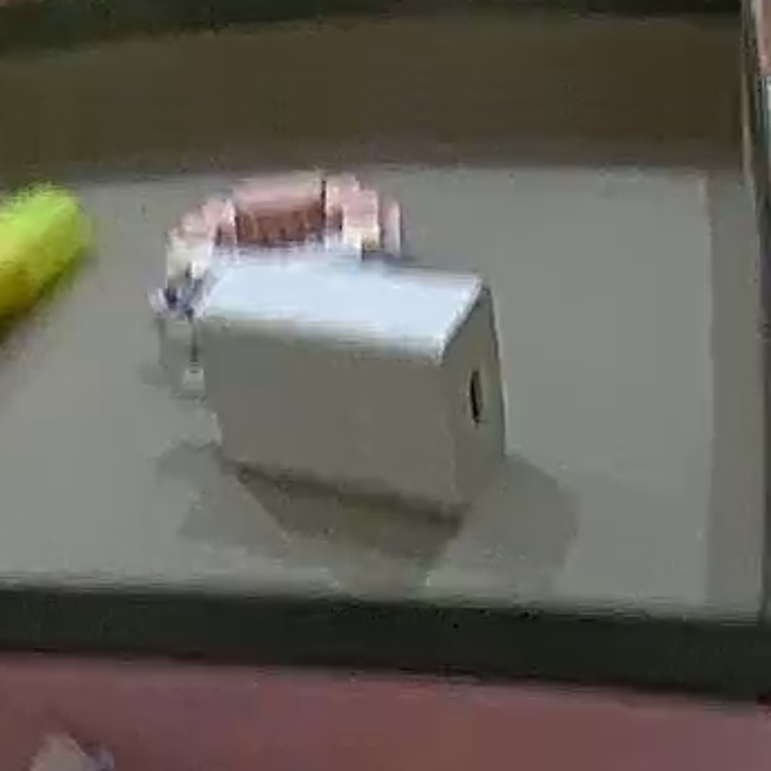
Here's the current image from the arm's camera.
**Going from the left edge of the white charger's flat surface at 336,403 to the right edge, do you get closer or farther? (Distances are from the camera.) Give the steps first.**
Normal (right, down, forward): [-0.40, 0.57, -0.72]
Result: Closer.

